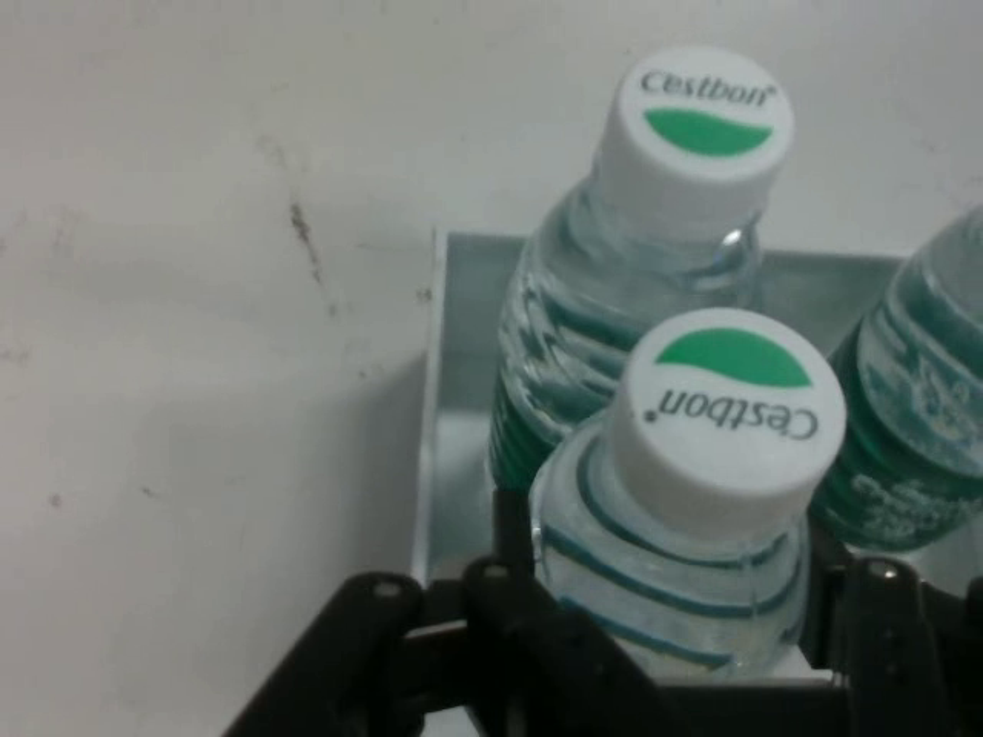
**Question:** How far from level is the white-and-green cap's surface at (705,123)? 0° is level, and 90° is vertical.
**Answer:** 3 deg

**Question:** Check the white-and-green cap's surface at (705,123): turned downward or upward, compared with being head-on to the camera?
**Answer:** Up

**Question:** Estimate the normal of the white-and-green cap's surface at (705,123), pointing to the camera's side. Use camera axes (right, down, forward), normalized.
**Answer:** x=0.02, y=-0.41, z=-0.91

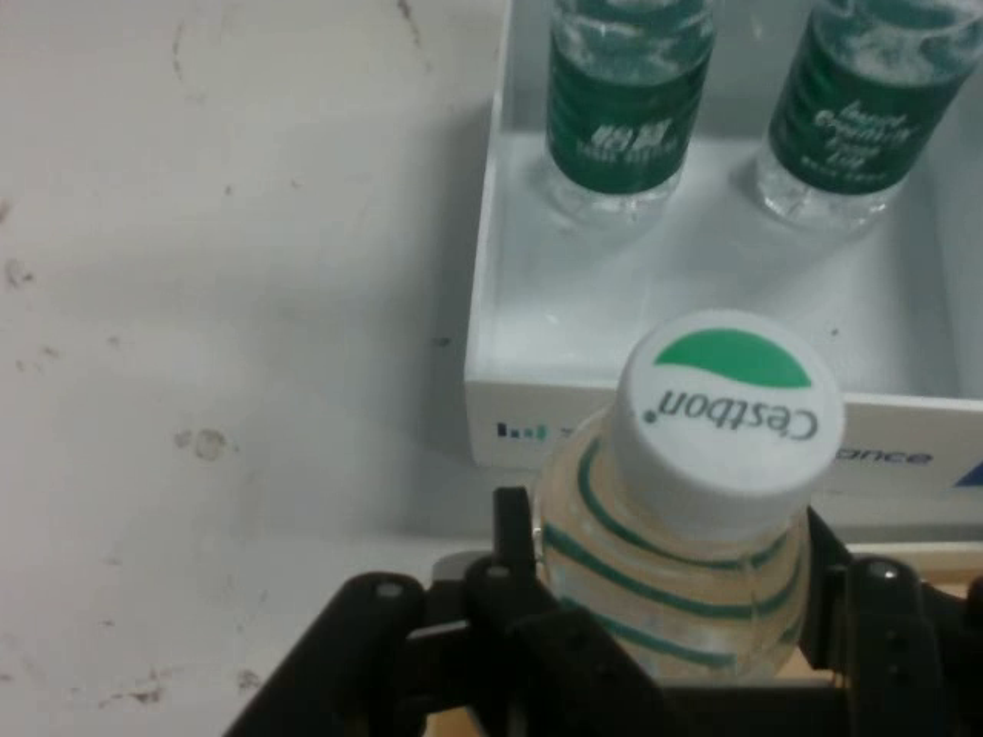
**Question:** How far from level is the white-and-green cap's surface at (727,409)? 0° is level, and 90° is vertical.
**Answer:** 14 deg

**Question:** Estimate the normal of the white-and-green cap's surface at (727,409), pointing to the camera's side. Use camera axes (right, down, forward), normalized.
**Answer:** x=0.01, y=-0.63, z=-0.78

